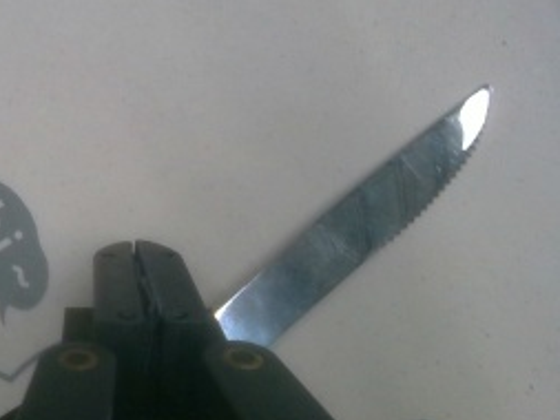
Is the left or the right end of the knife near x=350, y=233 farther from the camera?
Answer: the right end
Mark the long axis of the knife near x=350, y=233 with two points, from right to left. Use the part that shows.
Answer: x=500, y=96 and x=231, y=341
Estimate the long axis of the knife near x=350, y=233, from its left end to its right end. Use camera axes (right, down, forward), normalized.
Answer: x=0.65, y=-0.61, z=0.45
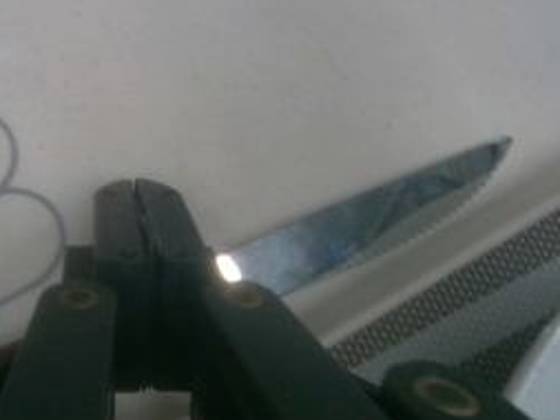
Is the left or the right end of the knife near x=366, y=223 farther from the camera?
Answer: the right end
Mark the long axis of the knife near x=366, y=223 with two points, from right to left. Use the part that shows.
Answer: x=518, y=149 and x=245, y=282
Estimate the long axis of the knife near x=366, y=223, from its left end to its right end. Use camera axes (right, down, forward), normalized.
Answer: x=0.83, y=-0.44, z=0.34
